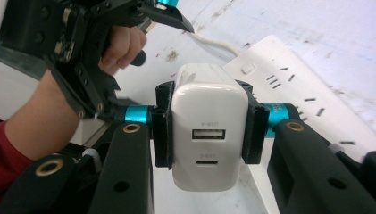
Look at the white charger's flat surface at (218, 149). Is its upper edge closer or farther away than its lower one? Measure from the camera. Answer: closer
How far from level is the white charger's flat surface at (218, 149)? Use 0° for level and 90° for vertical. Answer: 61 degrees
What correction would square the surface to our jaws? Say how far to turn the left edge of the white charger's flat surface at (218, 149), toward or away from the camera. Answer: turn it toward the camera by 2 degrees
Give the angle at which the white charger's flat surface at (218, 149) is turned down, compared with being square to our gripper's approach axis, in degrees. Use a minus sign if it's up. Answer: 2
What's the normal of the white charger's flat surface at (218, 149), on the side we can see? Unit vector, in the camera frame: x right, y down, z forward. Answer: [-0.02, 0.35, -0.94]
